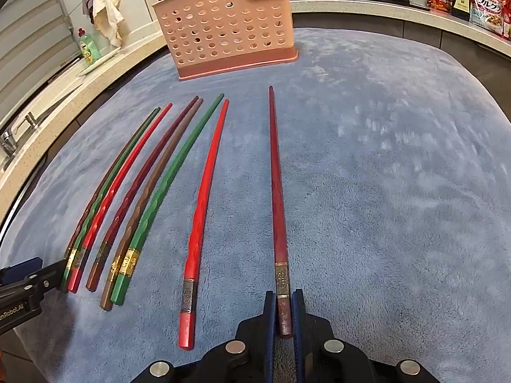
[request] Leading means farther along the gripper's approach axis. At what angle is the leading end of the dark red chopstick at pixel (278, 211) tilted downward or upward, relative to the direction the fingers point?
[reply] upward by 46°
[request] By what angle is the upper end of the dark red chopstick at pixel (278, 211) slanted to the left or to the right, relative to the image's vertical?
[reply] to the left by 3°
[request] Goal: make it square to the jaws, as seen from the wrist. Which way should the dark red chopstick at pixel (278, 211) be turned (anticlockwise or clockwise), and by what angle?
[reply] turn it clockwise by 5°
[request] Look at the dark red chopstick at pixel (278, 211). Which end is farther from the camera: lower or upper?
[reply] the upper end
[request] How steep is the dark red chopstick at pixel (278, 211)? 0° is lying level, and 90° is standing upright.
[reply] 0°
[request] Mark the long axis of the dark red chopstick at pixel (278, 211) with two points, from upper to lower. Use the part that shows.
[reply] (271, 86) and (286, 337)
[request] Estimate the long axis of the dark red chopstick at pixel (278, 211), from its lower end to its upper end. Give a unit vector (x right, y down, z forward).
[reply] (0.00, -0.76, 0.65)
